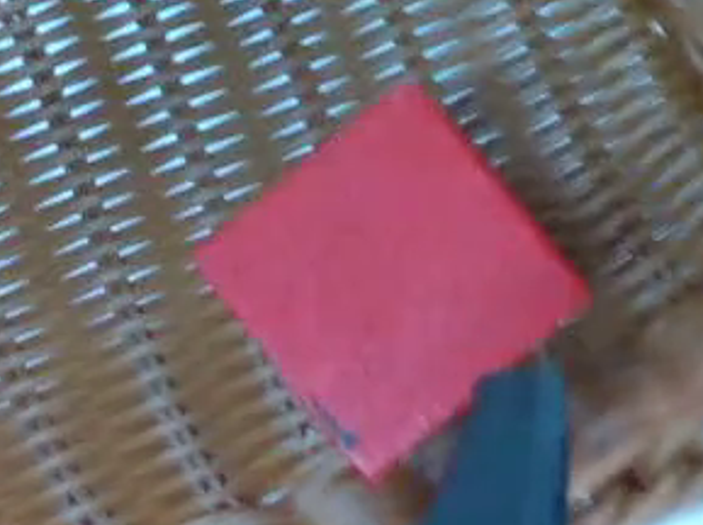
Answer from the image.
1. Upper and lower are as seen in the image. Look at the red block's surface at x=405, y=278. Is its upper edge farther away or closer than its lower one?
Farther away.
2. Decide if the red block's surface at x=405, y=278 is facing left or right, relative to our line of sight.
Left.
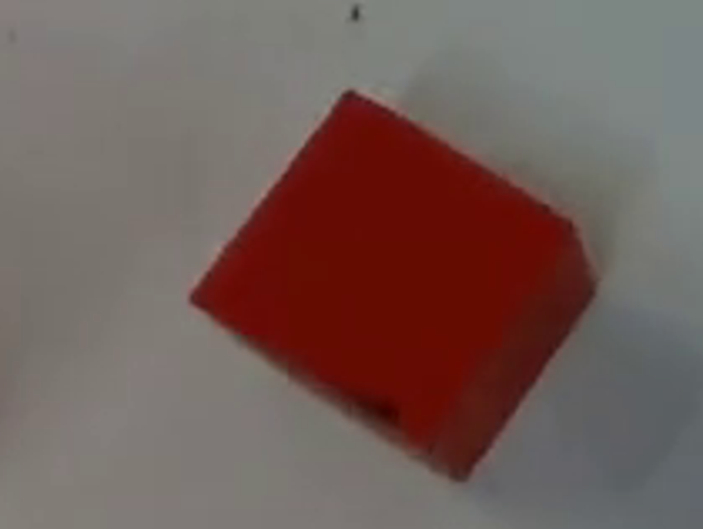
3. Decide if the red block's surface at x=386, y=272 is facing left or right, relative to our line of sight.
Left.
